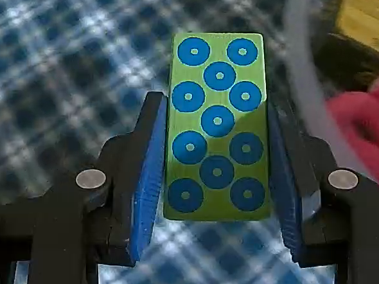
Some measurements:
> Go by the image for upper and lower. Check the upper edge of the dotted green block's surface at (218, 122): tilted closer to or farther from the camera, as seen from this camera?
farther from the camera
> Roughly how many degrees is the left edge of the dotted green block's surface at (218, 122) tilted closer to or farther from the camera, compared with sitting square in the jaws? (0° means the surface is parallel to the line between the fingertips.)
1 degree closer to the camera
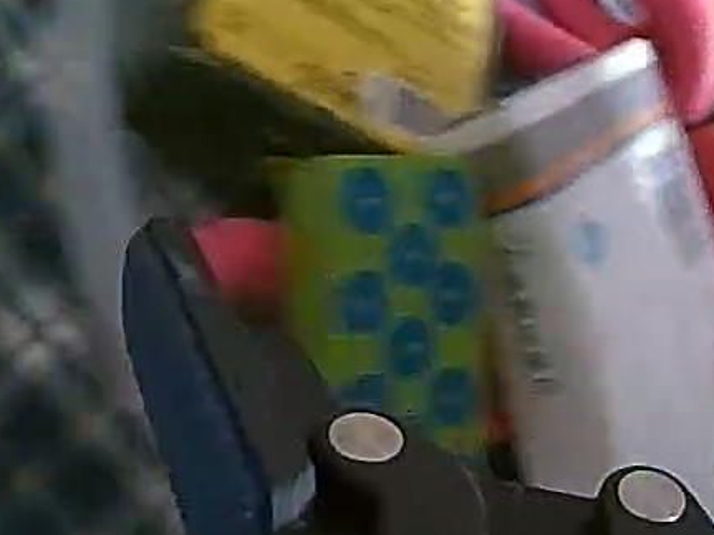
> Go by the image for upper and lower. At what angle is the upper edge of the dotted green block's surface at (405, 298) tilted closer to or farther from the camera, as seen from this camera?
1 degree farther from the camera
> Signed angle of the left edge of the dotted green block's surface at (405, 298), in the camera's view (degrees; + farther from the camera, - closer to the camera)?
-32
